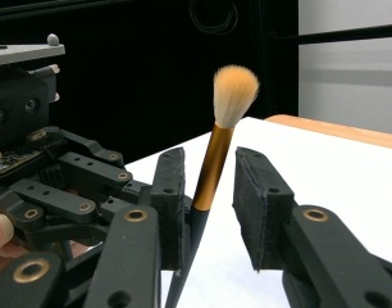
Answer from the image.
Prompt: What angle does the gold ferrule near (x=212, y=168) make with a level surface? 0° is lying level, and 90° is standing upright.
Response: 66 deg

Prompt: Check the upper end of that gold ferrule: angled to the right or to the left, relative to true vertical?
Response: right

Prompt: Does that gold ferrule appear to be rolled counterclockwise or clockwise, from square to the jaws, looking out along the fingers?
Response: CW

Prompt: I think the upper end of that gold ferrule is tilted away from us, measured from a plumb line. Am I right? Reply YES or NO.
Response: NO

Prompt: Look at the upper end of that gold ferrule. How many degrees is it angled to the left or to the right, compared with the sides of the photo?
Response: right by 17 deg

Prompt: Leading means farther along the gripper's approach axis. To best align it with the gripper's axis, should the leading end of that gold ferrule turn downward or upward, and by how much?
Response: turn it up by 75 deg

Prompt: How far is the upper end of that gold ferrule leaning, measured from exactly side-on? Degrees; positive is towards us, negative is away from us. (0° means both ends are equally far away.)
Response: 35

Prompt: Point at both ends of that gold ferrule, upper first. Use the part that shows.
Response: (x=225, y=126) and (x=199, y=209)

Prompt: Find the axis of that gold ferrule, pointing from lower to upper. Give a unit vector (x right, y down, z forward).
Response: [0.21, -0.82, -0.53]

